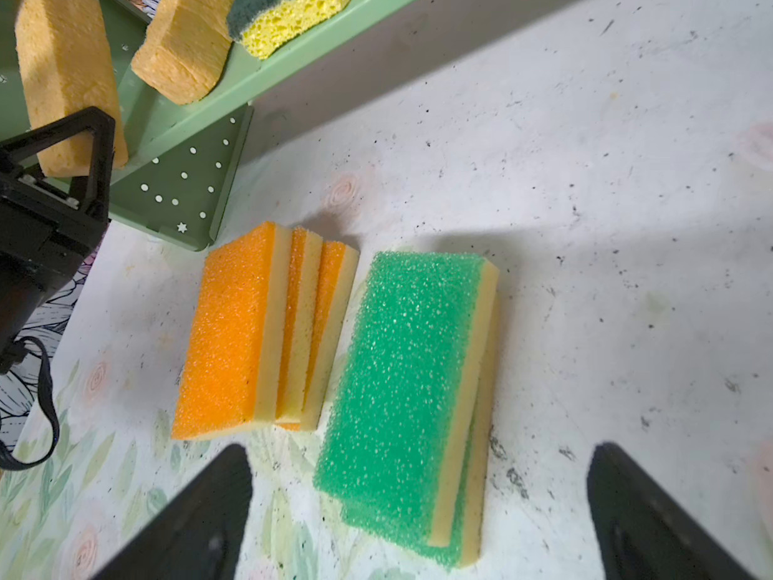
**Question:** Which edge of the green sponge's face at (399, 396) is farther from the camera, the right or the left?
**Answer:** Left

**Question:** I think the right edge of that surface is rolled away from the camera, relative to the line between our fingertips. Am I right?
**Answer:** No

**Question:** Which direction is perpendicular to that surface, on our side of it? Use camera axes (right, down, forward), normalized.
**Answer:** [-0.61, -0.31, -0.73]

